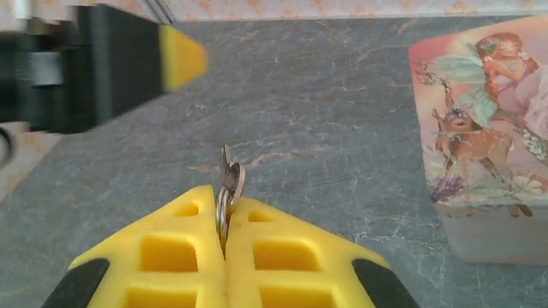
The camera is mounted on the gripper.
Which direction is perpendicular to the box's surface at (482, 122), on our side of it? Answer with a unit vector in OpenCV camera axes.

x=-0.37, y=-0.59, z=-0.72

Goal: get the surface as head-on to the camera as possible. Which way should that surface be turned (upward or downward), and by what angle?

turn it 40° down

